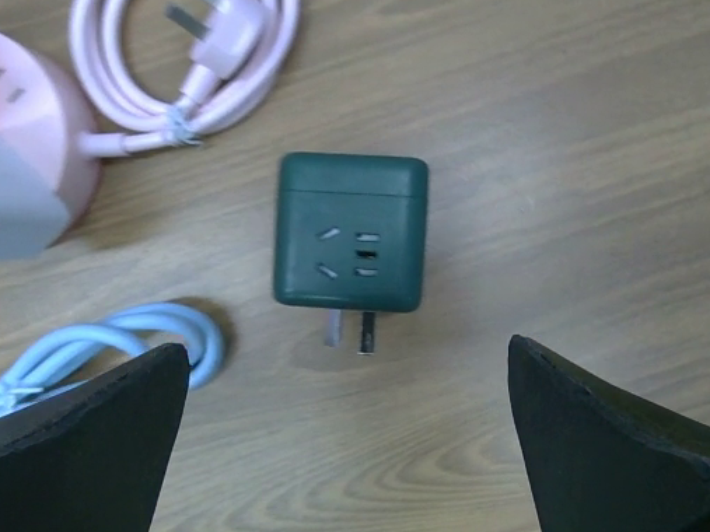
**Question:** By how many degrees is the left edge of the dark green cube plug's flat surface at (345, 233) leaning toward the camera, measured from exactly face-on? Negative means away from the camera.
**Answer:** -4

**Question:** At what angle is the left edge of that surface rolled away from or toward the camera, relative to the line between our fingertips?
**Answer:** away by 2 degrees

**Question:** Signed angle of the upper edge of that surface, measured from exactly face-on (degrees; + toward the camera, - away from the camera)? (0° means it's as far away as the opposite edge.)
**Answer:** -3

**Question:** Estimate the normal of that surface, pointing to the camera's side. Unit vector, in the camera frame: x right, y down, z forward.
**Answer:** [-0.05, 0.00, -1.00]

